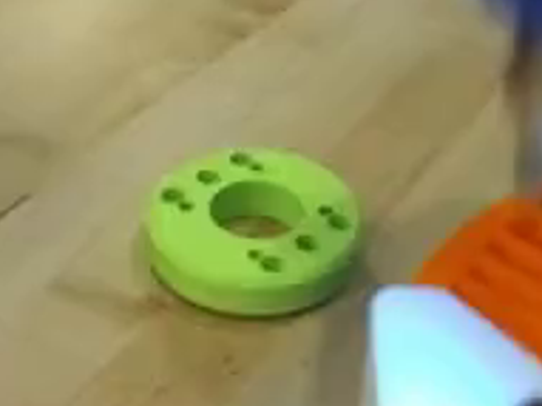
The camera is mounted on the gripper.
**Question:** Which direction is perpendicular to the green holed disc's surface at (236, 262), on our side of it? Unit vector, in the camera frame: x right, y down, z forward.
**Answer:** (0.05, -0.77, -0.63)

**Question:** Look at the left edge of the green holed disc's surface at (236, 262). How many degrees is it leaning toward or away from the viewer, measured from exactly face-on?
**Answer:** 2 degrees toward

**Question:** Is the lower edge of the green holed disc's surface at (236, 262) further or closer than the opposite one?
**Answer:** closer

